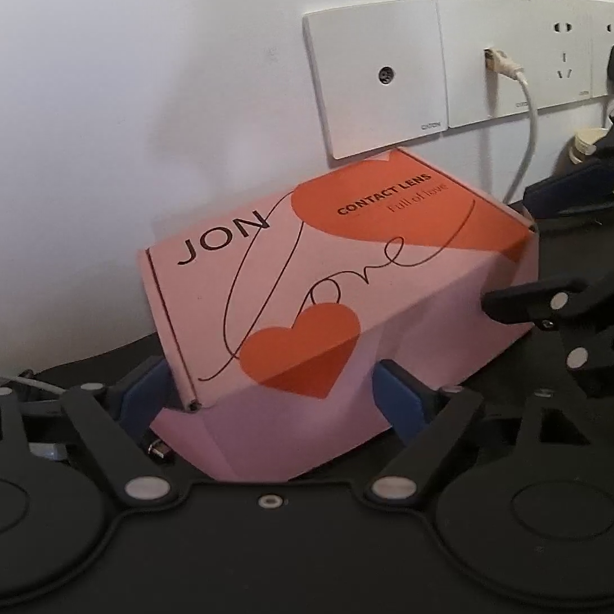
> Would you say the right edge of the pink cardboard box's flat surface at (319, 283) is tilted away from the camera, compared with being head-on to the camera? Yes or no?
No.
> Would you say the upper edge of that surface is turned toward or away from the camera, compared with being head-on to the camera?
Away.
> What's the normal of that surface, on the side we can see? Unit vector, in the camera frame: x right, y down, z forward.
(-0.13, -0.69, -0.71)
